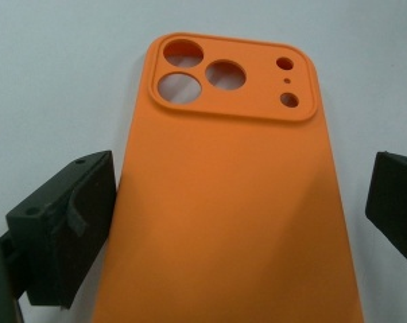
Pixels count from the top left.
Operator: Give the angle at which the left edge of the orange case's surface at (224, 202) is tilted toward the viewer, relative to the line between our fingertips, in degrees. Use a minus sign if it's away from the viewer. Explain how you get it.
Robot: Normal (right, down, forward): (0.05, -0.43, -0.90)
Line between the fingertips: (1.00, 0.01, -0.03)
Result: 4
